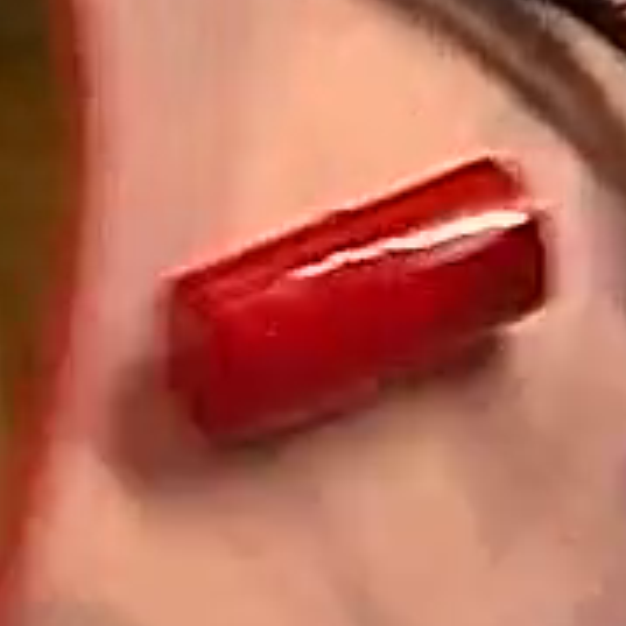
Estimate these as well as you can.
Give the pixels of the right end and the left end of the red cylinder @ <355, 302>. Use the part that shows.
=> <544, 220> and <165, 381>
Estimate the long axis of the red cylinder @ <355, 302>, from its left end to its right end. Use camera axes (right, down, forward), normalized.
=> (0.86, -0.36, 0.37)
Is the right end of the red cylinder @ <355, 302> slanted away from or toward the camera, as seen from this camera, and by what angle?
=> Away by 23°
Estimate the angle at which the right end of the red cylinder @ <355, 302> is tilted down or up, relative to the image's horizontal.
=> Up by 23°
